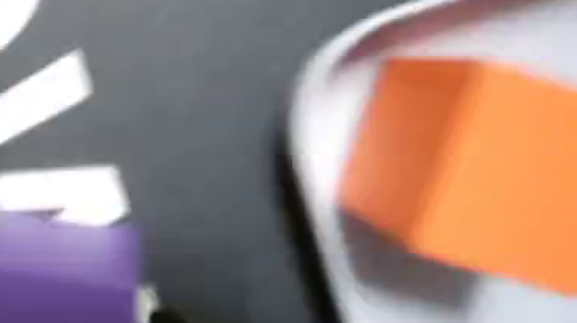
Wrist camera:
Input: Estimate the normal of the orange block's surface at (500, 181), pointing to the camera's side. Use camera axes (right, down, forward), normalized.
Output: (0.30, 0.17, -0.94)
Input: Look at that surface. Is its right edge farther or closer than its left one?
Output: Farther
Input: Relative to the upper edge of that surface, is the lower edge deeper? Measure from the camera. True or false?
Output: True
